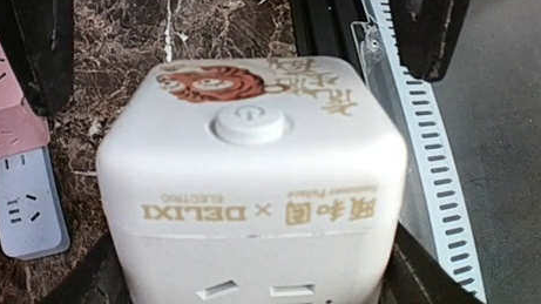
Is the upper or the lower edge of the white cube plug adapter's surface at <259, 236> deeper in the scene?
the lower edge

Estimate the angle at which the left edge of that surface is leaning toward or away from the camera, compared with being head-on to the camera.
2° toward the camera

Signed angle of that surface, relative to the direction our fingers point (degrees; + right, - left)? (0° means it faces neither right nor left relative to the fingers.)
1

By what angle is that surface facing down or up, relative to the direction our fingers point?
13° up

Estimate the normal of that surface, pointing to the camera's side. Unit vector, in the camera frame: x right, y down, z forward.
[0.05, 0.49, -0.87]

